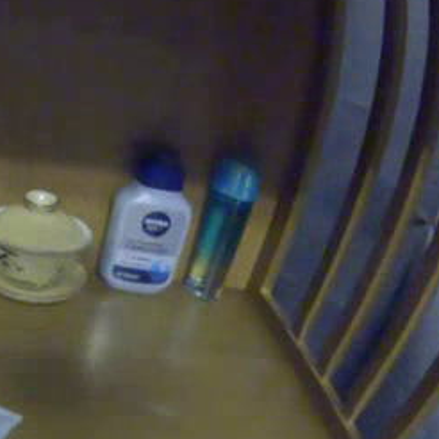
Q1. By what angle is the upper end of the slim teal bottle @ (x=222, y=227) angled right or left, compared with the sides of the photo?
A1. Right by 18 deg.

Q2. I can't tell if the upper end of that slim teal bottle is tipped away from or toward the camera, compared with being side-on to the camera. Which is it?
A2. Toward the camera.

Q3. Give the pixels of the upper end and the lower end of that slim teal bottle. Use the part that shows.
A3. (x=243, y=156) and (x=197, y=297)

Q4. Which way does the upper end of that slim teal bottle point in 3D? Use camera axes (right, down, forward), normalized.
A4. (0.28, -0.88, -0.39)

